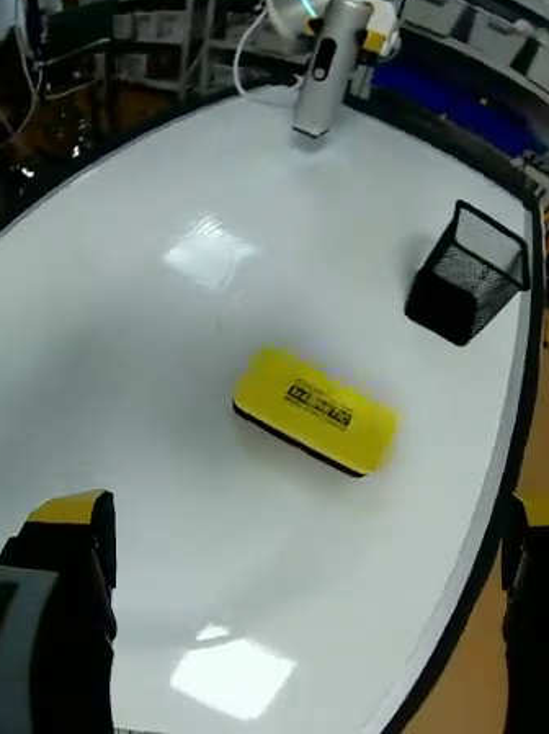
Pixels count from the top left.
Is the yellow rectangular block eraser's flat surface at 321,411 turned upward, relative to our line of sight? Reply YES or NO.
YES

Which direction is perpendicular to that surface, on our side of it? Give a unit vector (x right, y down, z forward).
x=0.06, y=-0.39, z=-0.92

